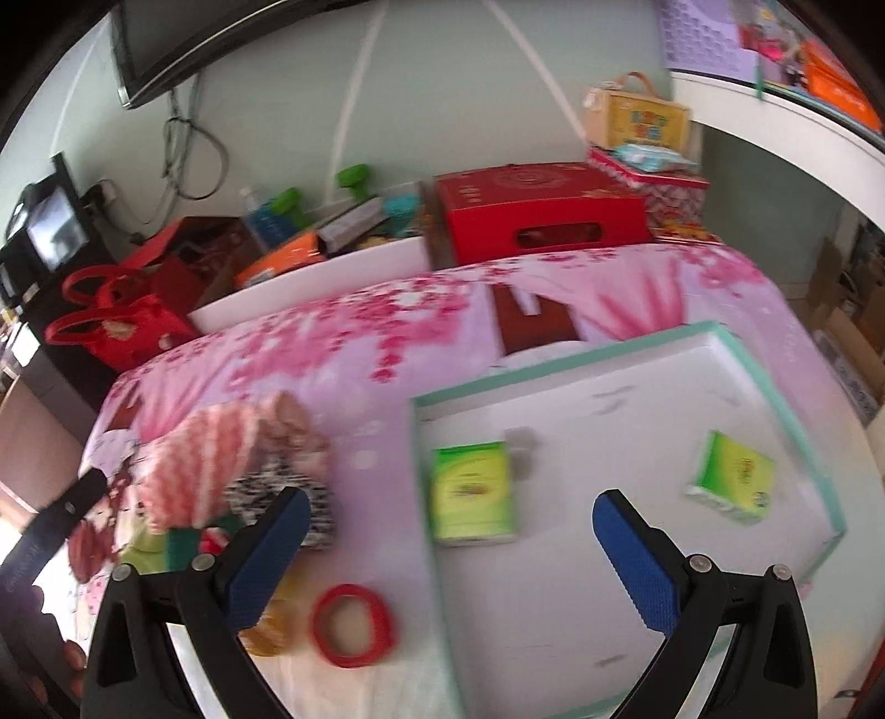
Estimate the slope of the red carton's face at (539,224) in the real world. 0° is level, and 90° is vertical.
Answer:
70°
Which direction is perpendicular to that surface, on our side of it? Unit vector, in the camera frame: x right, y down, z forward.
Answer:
(0.04, 0.42, -0.90)
